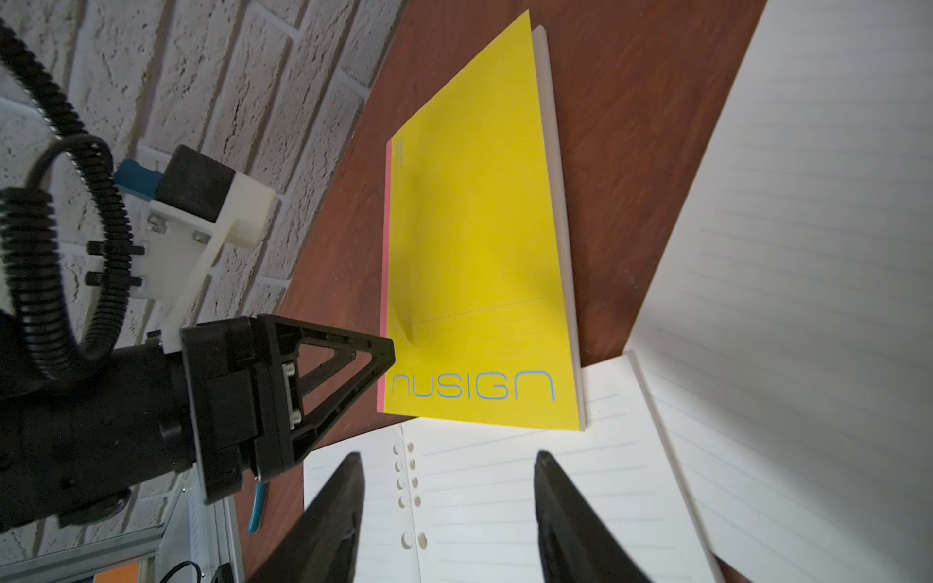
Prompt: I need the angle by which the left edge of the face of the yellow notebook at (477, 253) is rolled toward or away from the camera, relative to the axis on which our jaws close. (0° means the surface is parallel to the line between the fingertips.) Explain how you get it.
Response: Normal (right, down, forward): x=-0.64, y=-0.16, z=-0.75
Line between the fingertips: x=1.00, y=0.01, z=0.03
Result: 41° away from the camera

